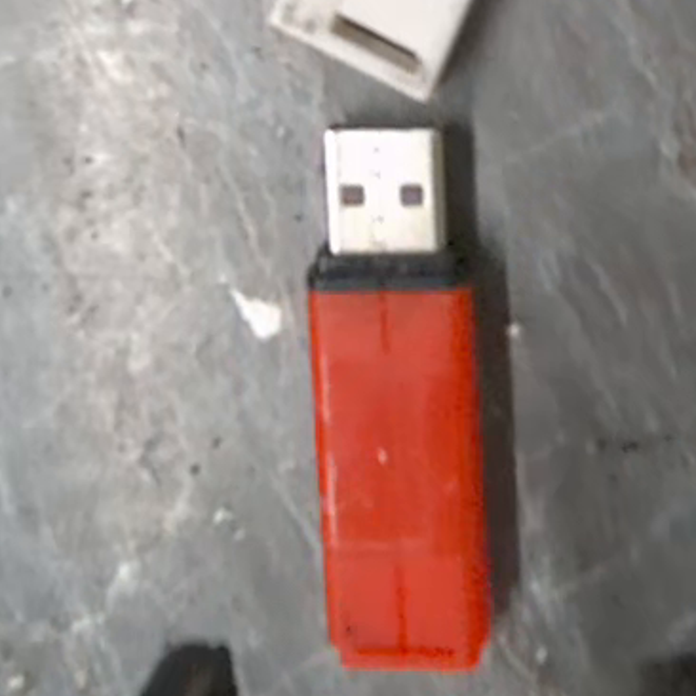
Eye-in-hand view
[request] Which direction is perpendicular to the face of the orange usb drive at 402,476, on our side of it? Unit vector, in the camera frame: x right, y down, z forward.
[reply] x=-0.19, y=0.33, z=-0.93
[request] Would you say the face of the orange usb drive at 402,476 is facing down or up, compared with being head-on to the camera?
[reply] down
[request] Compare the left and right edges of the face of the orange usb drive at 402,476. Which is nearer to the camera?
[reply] the right edge
